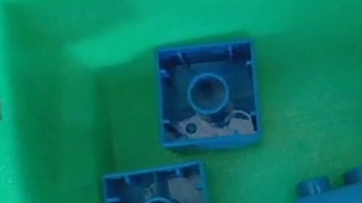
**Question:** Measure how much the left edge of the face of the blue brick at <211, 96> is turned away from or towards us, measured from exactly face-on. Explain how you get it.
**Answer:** Normal (right, down, forward): x=-0.18, y=-0.23, z=-0.96
Result: 8 deg away

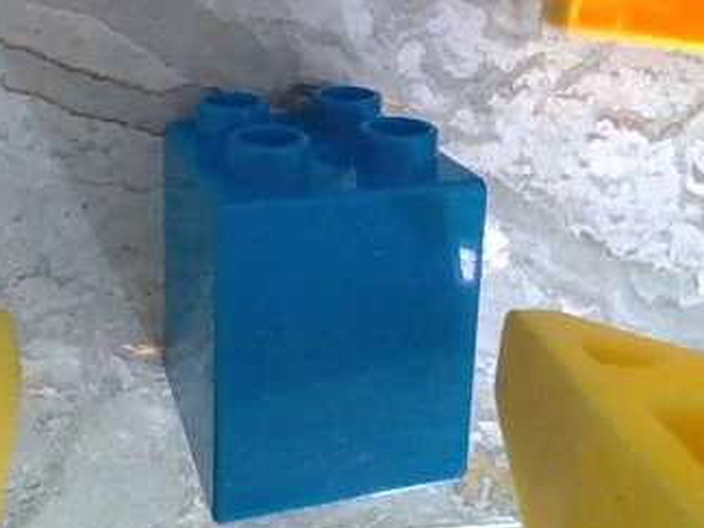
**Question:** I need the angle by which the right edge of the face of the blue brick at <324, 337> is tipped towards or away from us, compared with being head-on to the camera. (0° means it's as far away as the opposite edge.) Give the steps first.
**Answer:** Normal (right, down, forward): x=0.33, y=0.42, z=-0.84
Result: 20 deg away

